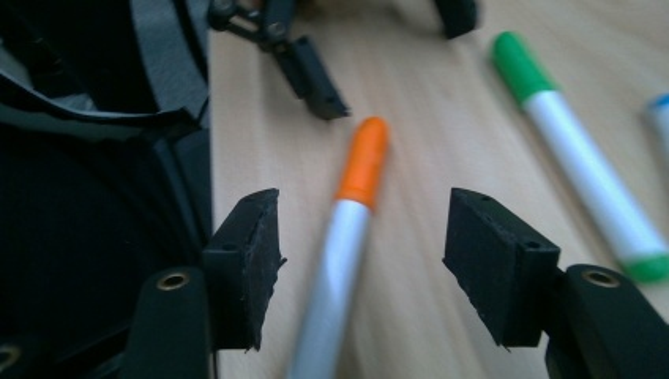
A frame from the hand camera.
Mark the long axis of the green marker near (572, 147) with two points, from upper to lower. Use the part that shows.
(496, 36) and (664, 278)
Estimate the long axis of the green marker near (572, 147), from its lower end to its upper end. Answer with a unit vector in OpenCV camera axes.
x=-0.24, y=-0.86, z=0.45
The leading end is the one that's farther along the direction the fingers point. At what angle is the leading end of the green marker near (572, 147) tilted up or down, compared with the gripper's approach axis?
up by 44°
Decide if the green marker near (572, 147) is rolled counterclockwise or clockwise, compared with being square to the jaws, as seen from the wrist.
counterclockwise
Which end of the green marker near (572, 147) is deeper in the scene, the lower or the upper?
the upper end
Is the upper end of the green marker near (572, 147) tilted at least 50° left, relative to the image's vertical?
nope
